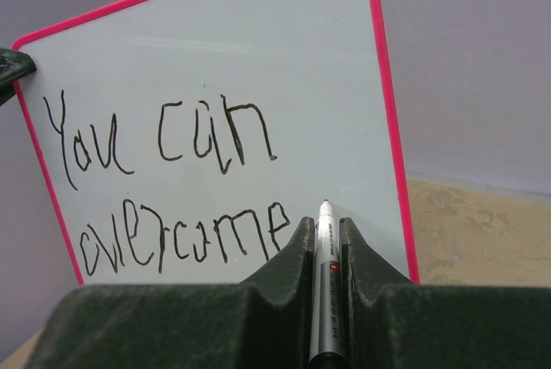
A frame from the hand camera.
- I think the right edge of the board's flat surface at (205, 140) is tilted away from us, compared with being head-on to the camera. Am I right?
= no
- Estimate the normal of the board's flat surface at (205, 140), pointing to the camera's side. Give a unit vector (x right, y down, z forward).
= x=-0.42, y=0.19, z=-0.89
